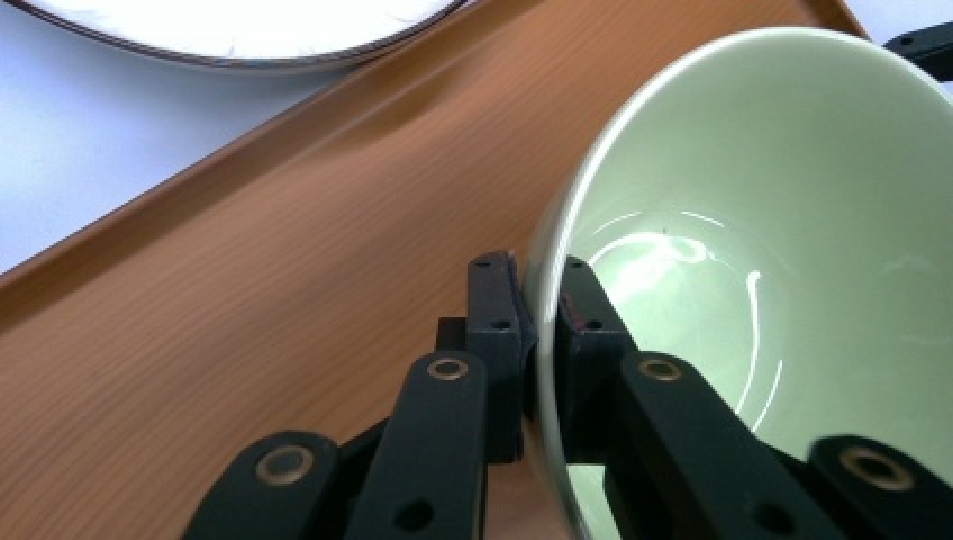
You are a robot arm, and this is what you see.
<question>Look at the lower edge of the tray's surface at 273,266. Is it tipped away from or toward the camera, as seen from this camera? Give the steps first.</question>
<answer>Normal (right, down, forward): x=0.30, y=-0.17, z=-0.94
Result: Toward.</answer>
